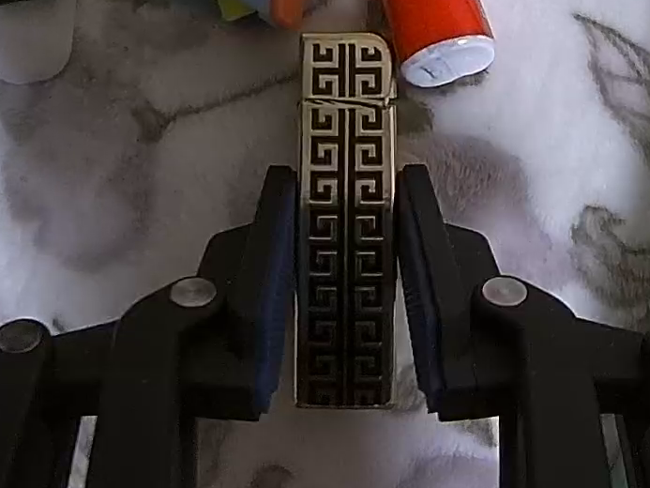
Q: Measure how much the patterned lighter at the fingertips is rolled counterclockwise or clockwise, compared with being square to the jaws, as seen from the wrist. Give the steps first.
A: Ends: upper (348, 32); lower (344, 409)
Axis, lower to upper (right, down, forward): [0.01, -0.99, -0.16]
Fingers: [0.02, -0.59, 0.81]
Result: CW by 1°
